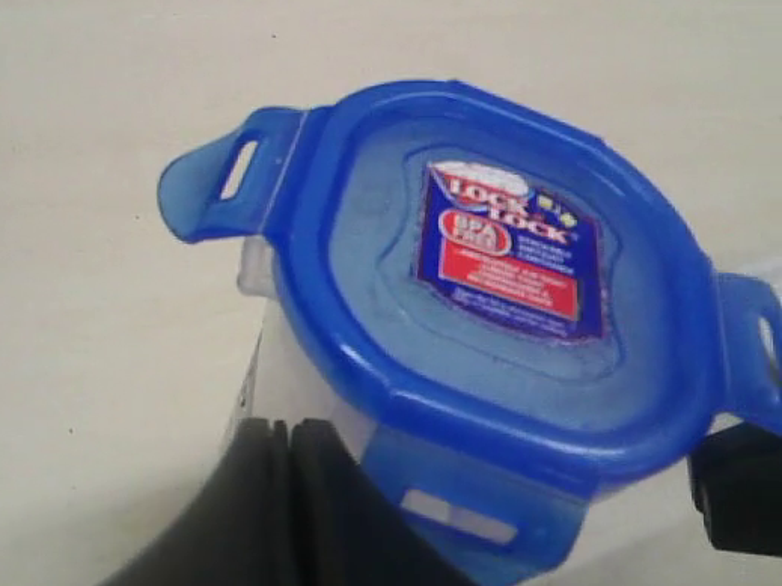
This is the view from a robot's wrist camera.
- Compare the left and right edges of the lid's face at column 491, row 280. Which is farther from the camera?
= Right
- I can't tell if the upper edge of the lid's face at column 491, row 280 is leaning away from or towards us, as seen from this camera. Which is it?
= Away
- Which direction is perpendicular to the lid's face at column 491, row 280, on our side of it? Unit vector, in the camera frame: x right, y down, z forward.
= [0.34, -0.58, -0.74]
